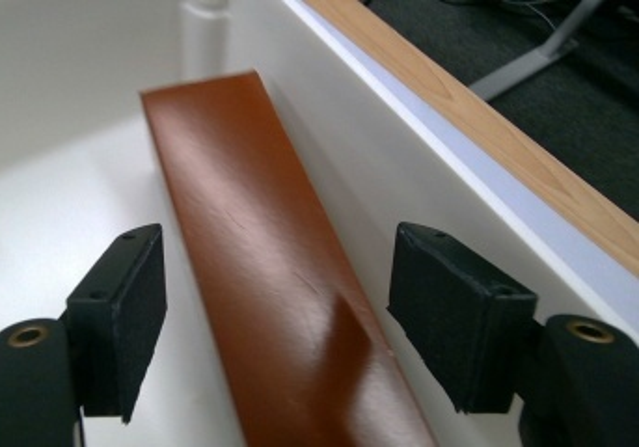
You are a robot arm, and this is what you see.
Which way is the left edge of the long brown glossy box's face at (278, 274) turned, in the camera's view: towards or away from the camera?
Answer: towards
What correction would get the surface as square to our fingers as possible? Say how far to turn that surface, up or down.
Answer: turn it down by 44 degrees
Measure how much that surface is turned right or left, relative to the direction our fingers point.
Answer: right by 4 degrees
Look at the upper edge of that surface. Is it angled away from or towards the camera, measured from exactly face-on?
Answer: away
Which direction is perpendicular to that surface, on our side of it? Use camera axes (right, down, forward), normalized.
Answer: x=0.22, y=-0.44, z=-0.87
